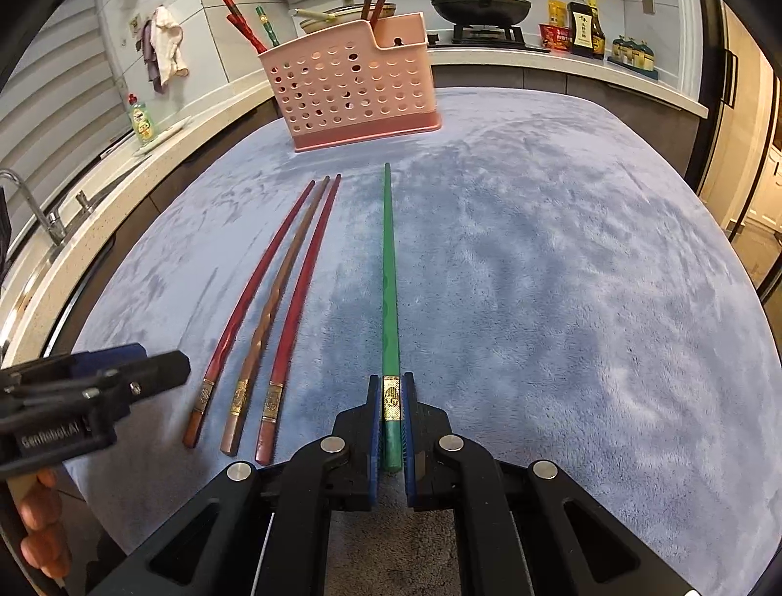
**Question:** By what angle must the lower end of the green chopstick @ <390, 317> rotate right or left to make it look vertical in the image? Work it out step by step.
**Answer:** Ends: lower <393, 472>; upper <387, 163>
Result: Turn it left by 1°.

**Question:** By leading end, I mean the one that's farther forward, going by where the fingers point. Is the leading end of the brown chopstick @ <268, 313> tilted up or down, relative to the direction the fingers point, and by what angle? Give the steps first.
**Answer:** Ends: upper <328, 176>; lower <227, 455>
Axis, lower to upper (right, down, forward): [0.07, -0.77, 0.64]
Fingers: [0.00, -0.22, 0.98]
Result: Up by 38°.

